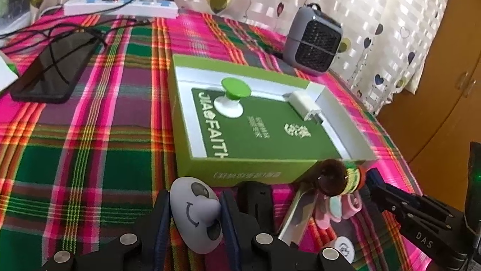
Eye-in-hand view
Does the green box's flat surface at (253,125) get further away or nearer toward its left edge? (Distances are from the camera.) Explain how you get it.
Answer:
Normal (right, down, forward): [0.38, -0.67, -0.64]
Result: Nearer
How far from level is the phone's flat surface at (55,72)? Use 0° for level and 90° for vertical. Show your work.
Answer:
Normal (right, down, forward): [0.40, -0.66, -0.64]
Up: [0.37, -0.68, -0.64]
Result: 2 deg
